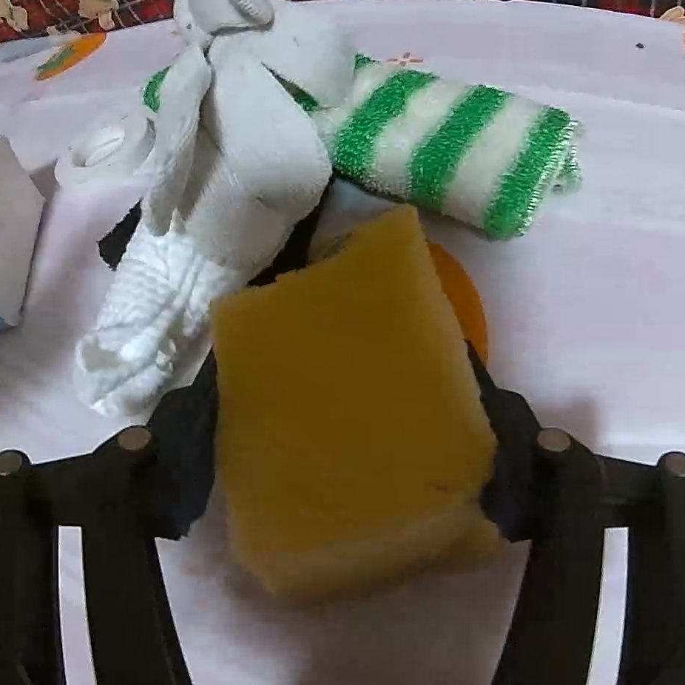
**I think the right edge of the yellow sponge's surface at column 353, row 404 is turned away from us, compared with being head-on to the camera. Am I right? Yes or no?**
No

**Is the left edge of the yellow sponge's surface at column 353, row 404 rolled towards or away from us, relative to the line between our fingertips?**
Away

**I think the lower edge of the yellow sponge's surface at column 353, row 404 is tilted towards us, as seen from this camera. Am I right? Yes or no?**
Yes

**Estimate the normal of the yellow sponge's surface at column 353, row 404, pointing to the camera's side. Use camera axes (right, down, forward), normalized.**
[-0.20, -0.43, -0.88]

